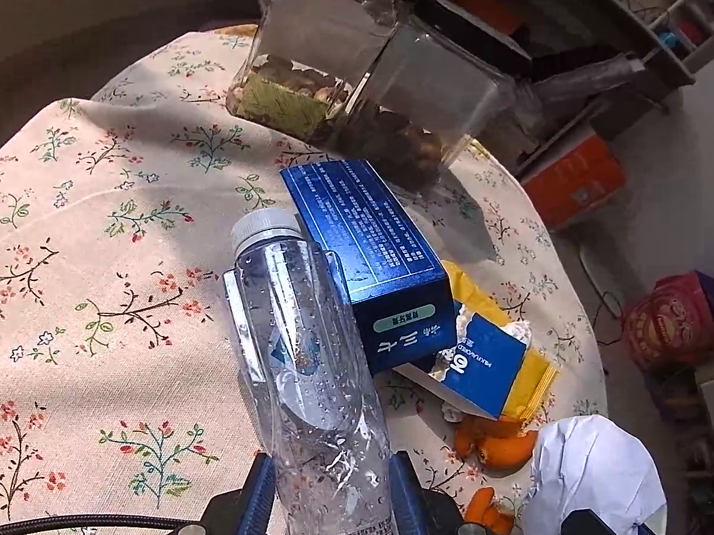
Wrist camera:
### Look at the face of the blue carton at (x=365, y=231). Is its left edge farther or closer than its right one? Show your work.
Normal (right, down, forward): [0.09, -0.62, -0.78]
Result: Closer.

